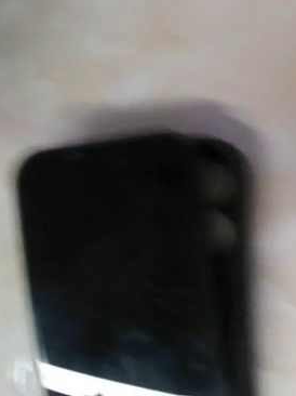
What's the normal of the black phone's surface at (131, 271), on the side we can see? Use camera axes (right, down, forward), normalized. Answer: [-0.43, 0.03, -0.90]
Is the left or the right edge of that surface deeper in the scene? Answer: left
